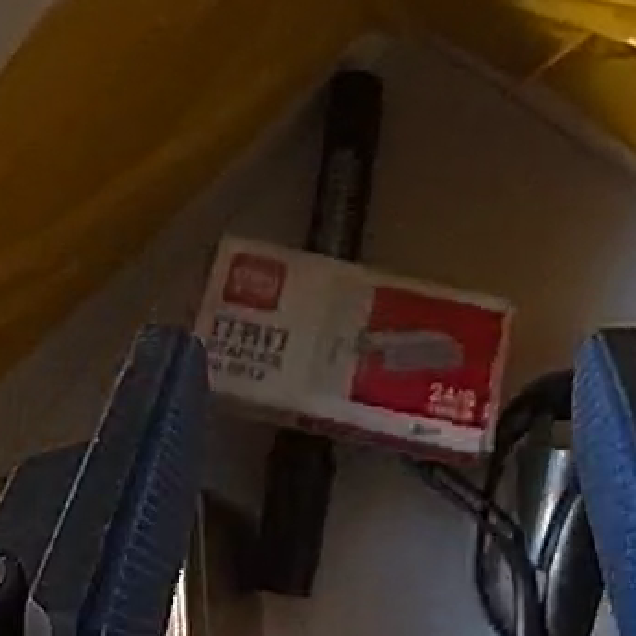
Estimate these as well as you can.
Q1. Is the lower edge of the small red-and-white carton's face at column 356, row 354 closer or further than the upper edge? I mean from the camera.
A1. Closer.

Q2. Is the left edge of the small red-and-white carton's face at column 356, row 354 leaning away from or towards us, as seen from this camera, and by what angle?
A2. Towards by 3°.

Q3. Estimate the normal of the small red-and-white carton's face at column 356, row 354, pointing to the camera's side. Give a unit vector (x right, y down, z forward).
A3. [0.02, -0.25, -0.97]

